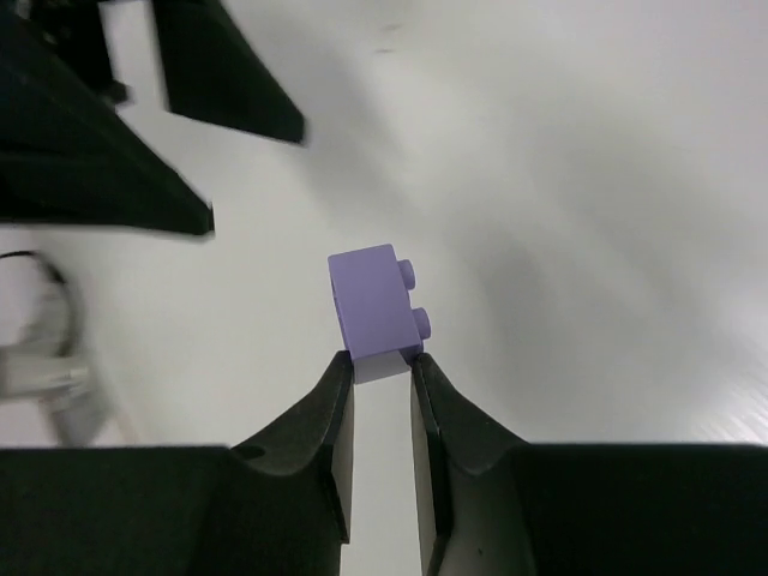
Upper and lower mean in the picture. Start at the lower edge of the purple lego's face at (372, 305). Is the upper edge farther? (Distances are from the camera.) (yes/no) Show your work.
Normal (right, down, forward): [0.06, -0.43, -0.90]
Result: Yes.

